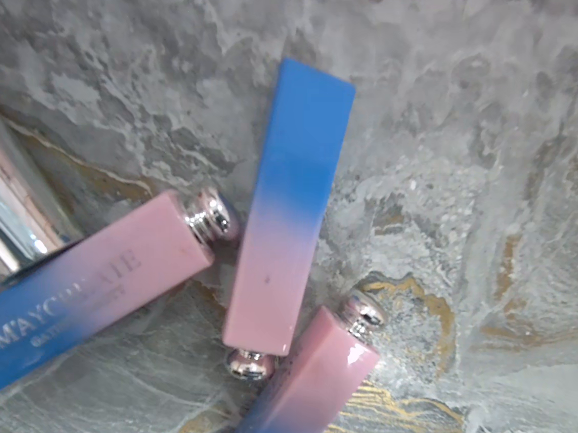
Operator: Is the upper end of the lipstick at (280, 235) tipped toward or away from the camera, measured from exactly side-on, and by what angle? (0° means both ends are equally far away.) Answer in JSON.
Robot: {"direction": "toward", "degrees": 6}
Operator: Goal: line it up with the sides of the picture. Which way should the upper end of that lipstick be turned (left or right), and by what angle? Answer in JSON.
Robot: {"turn": "left", "degrees": 13}
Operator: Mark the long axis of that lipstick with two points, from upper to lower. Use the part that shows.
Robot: (319, 70) and (245, 379)
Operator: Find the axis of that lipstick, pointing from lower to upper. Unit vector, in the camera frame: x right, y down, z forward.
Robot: (0.26, -0.96, -0.04)
